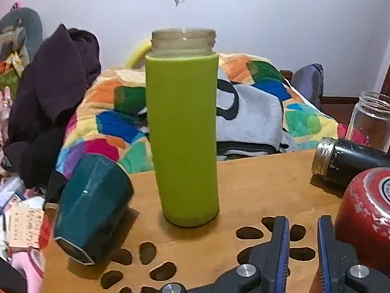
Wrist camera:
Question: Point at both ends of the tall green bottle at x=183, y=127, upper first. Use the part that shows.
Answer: x=183, y=28 and x=196, y=226

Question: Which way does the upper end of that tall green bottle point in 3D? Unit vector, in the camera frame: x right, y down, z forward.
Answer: x=-0.07, y=-0.88, z=-0.48

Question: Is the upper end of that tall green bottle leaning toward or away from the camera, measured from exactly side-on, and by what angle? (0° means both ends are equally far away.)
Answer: 28° toward

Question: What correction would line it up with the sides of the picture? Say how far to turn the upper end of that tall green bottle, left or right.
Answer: turn it 4° right

